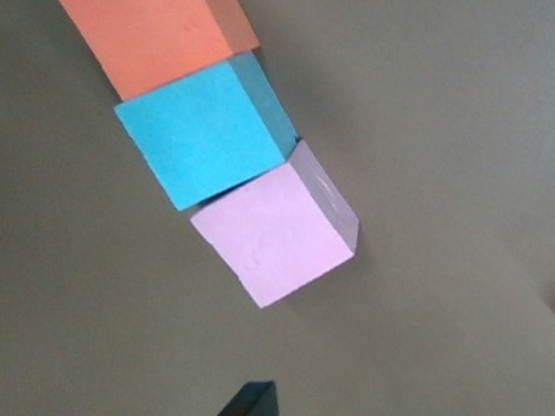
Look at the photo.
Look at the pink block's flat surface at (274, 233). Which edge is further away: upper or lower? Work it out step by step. Normal (right, down, forward): [-0.20, 0.31, -0.93]
Result: the lower edge
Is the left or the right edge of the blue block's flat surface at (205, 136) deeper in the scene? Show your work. Normal (right, down, forward): [-0.20, 0.29, -0.94]
Result: the left edge
